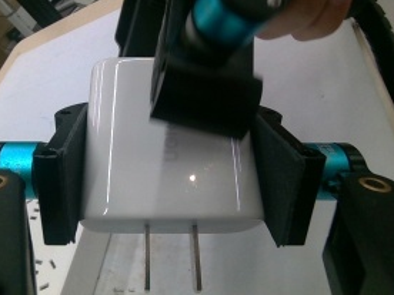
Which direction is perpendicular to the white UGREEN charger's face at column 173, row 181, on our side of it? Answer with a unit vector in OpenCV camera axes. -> x=0.17, y=-0.23, z=-0.96
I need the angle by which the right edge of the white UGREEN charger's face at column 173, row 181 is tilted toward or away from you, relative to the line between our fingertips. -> 1 deg toward.
